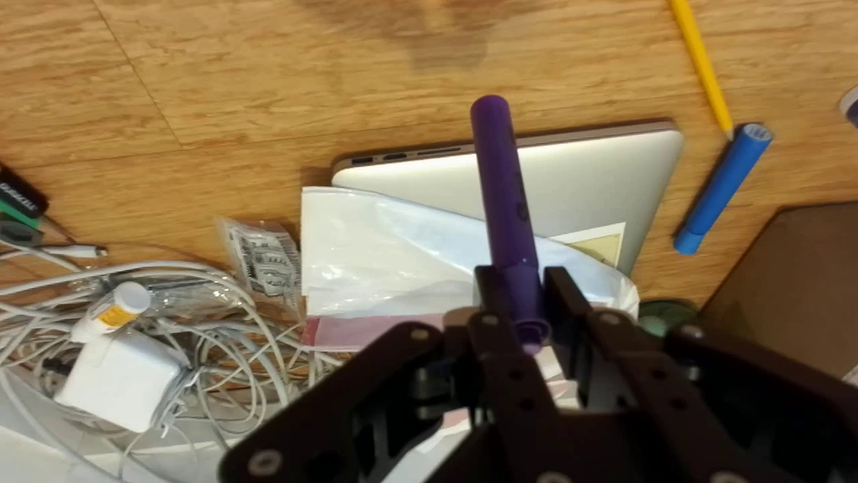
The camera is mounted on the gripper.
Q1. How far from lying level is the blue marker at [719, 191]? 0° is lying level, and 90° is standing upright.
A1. 1 degree.

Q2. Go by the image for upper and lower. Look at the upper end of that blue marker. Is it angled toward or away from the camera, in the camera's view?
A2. Toward the camera.

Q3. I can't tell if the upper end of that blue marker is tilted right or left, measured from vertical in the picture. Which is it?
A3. Right.

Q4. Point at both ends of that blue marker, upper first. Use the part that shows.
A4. [761, 124] and [680, 253]

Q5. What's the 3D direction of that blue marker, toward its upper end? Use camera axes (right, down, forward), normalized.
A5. x=0.00, y=-0.64, z=-0.77

